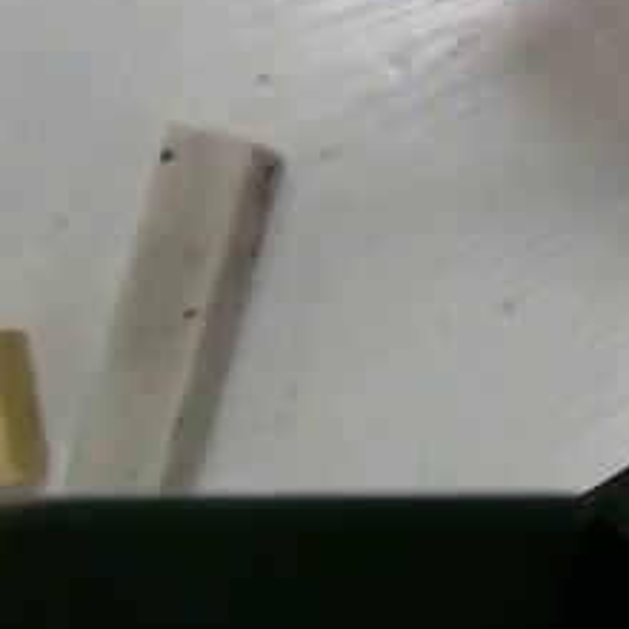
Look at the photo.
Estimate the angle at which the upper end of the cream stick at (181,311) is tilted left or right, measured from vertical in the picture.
17° right
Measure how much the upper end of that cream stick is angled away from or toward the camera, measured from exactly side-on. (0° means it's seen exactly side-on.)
4° toward the camera
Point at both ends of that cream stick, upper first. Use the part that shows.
(234,137) and (124,498)
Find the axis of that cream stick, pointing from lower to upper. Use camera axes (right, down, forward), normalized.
(0.22, -0.97, -0.06)
